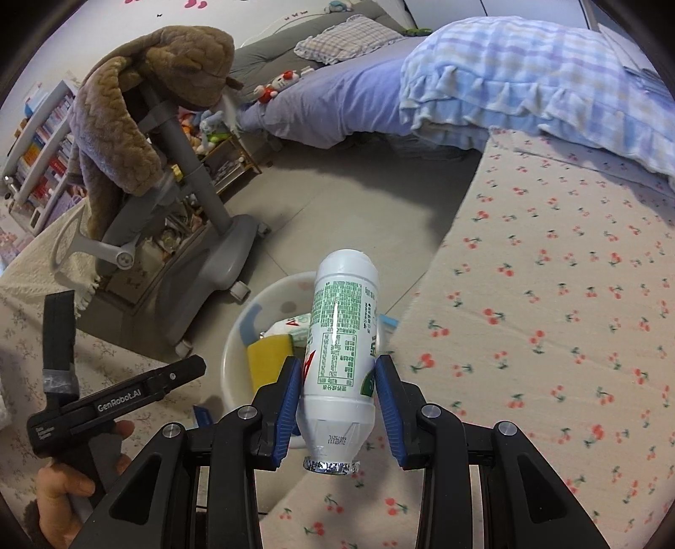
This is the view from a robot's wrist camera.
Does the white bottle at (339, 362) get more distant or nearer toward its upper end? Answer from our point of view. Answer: more distant
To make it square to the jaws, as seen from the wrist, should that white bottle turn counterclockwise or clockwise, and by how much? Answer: turn it 6 degrees CCW
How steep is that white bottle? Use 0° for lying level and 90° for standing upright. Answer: 2 degrees
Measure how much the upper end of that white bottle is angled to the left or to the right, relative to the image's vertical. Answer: 5 degrees right
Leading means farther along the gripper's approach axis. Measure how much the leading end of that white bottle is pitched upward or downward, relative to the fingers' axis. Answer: 46 degrees up
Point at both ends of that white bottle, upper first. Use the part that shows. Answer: (349, 249) and (329, 474)
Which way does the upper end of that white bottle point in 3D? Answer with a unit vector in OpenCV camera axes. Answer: [0.09, -0.83, 0.56]
